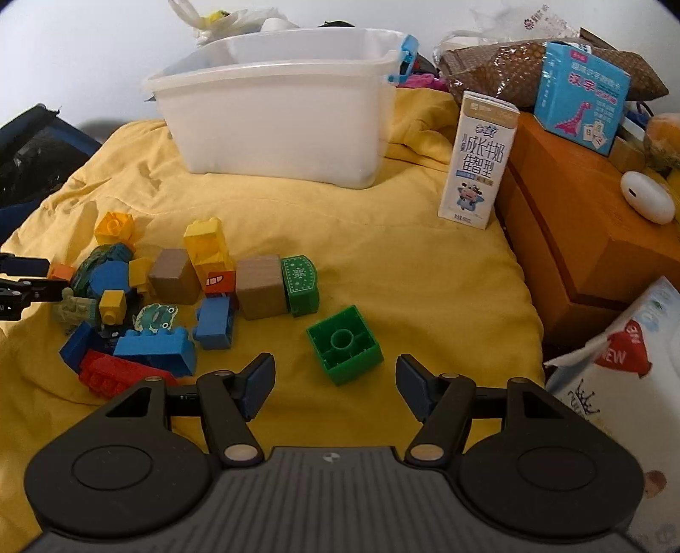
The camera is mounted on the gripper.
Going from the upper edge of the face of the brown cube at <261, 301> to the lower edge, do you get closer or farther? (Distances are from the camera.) farther
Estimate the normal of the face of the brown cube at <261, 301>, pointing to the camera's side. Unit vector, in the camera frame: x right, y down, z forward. x=0.20, y=0.58, z=-0.79
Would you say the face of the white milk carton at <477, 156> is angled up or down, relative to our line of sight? down
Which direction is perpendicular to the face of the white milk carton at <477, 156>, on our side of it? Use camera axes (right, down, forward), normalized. x=-0.41, y=0.63, z=-0.66
